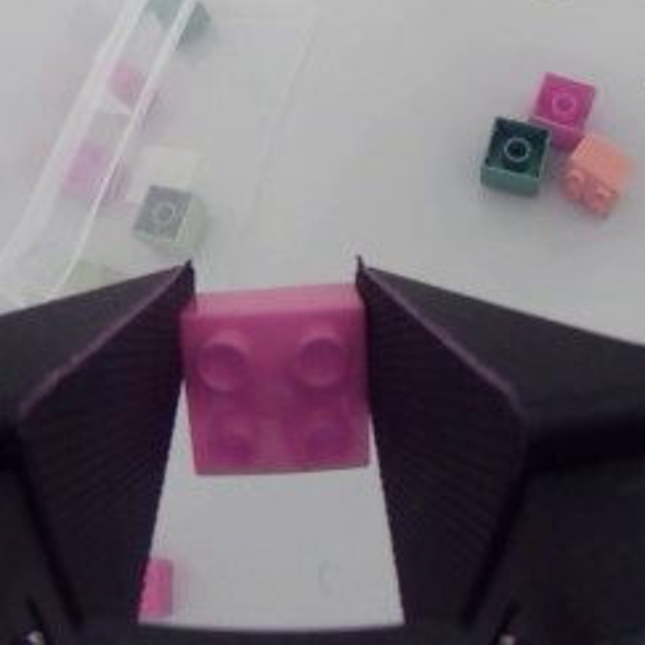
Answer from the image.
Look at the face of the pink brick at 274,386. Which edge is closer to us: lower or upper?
Upper.
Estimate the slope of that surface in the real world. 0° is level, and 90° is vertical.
33°.
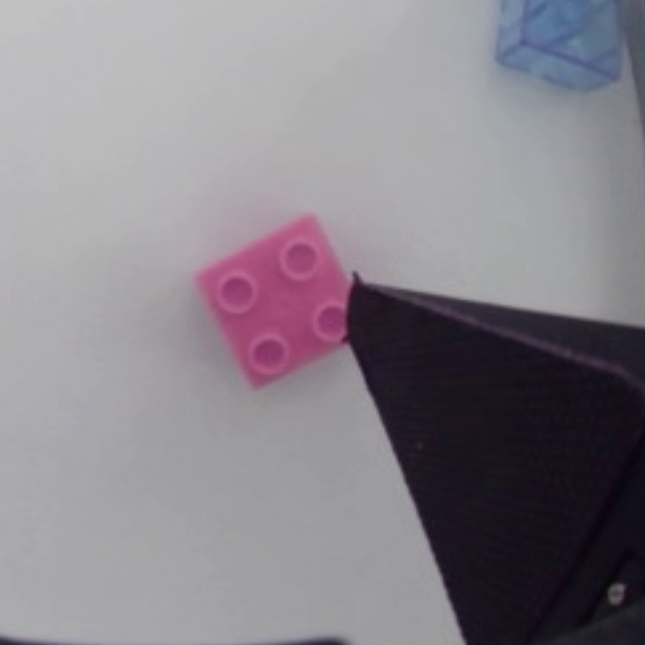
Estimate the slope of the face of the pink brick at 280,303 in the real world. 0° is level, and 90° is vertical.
1°.
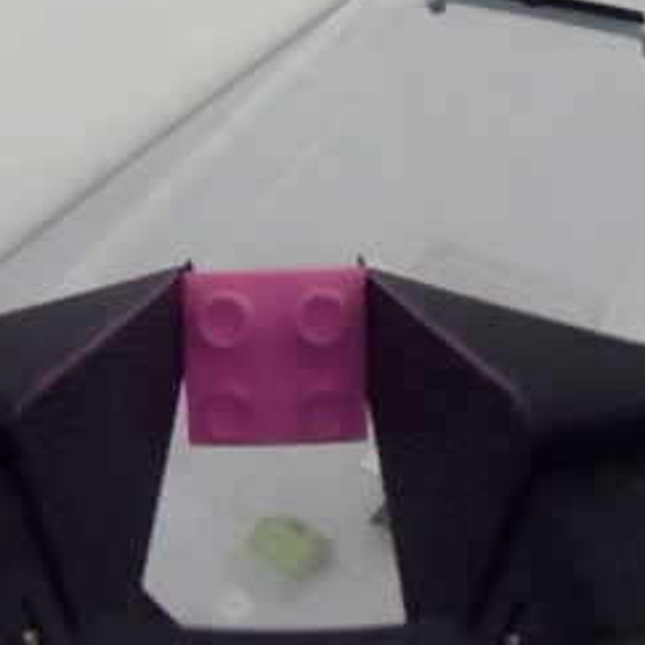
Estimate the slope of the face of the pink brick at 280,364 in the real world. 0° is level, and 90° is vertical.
43°.
